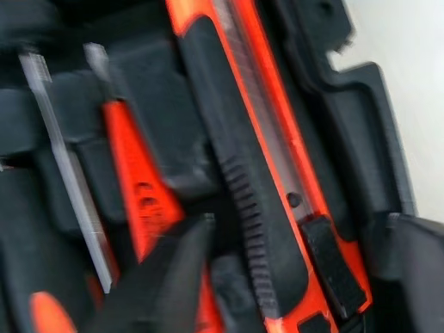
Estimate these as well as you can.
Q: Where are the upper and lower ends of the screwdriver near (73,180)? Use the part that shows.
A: (25,51) and (115,290)
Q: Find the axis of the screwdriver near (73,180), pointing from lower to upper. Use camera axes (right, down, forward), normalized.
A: (-0.31, -0.95, 0.07)
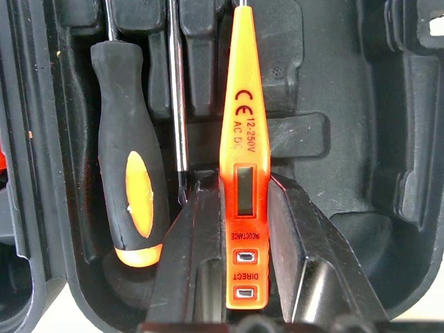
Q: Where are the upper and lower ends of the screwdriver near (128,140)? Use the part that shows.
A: (107,0) and (148,265)
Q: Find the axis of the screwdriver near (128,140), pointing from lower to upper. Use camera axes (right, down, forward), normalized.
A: (-0.13, -0.99, -0.05)
